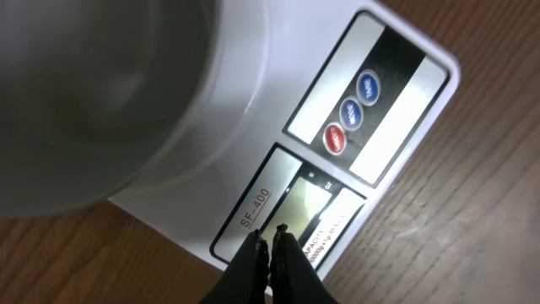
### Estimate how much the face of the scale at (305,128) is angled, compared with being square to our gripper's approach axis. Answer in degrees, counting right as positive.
1

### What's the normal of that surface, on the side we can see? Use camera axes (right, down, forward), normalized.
x=0.02, y=0.17, z=-0.99

